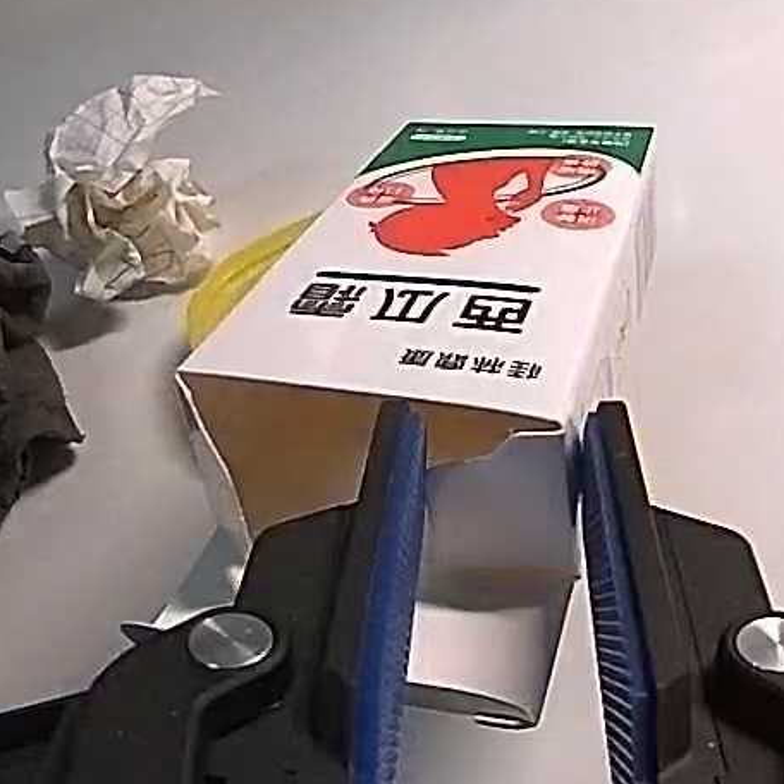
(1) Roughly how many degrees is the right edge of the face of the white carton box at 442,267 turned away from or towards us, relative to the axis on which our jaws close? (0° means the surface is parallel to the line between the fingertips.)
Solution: towards by 2°
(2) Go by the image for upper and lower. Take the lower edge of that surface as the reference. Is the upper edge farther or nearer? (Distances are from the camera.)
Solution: farther
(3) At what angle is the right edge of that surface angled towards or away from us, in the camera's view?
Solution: towards by 6°
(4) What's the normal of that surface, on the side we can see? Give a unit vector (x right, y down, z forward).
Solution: [-0.08, -0.82, -0.57]
